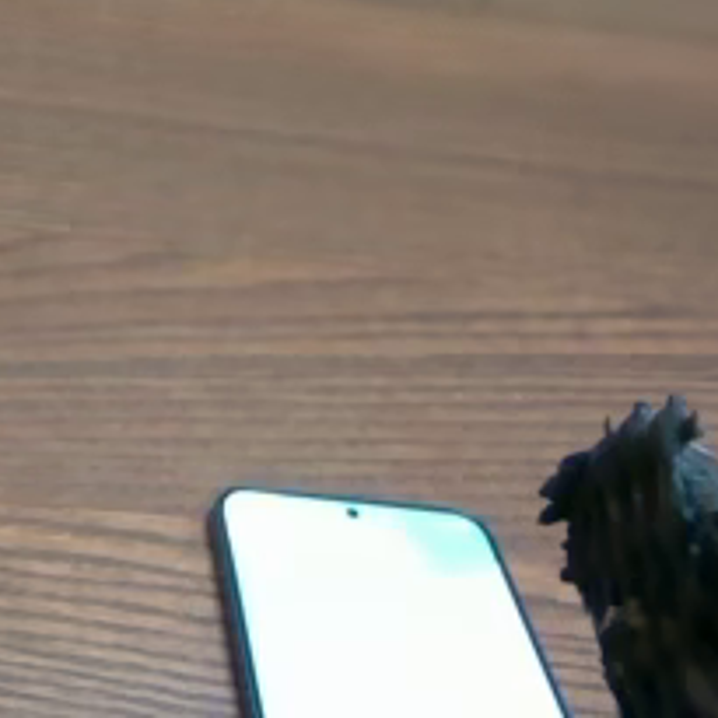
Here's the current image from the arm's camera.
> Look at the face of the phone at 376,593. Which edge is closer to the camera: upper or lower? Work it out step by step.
Normal (right, down, forward): [0.33, -0.71, -0.62]
Result: the lower edge
